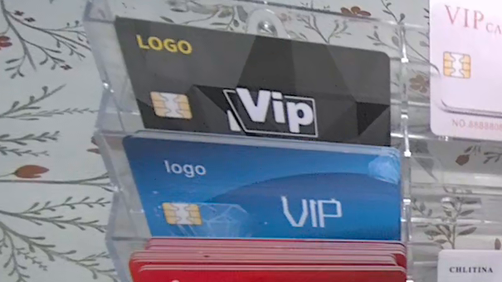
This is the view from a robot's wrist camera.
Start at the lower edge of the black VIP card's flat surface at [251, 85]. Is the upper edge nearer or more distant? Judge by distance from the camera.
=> nearer
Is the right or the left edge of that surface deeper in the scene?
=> the left edge
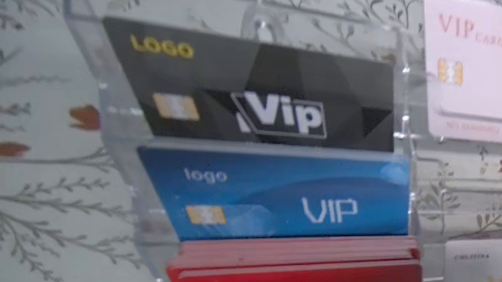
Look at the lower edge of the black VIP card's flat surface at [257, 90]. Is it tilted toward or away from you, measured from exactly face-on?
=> away from me
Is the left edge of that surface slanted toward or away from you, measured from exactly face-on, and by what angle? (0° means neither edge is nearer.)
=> 3° away from me
